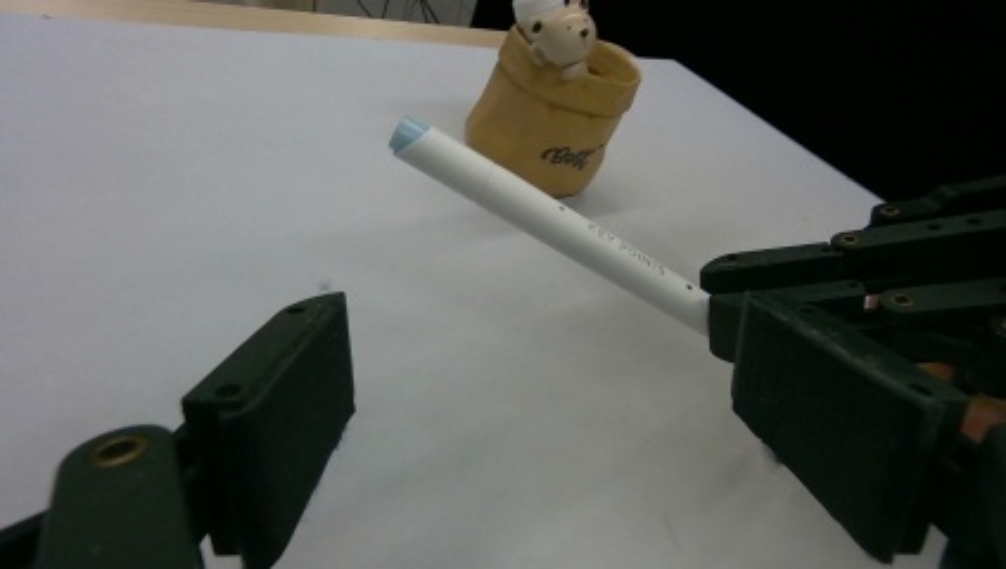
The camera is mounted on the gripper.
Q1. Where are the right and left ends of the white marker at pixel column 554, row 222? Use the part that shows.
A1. column 714, row 319 and column 396, row 127

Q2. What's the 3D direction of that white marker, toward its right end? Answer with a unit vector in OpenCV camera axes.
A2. (0.85, 0.48, 0.19)

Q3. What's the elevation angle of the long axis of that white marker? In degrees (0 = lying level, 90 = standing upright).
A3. 12°

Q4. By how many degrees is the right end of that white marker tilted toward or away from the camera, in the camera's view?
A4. 14° away

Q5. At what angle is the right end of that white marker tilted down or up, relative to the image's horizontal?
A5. 31° down

